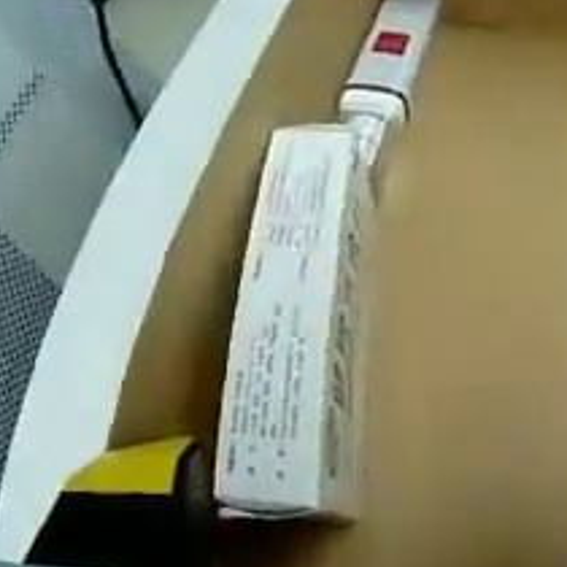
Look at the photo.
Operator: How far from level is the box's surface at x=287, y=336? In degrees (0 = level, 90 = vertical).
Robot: 5°.
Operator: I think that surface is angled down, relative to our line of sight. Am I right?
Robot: Nope.
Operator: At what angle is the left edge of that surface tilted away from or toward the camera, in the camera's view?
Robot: 11° away.
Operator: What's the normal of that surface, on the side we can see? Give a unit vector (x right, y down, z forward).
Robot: [-0.19, -0.41, -0.89]
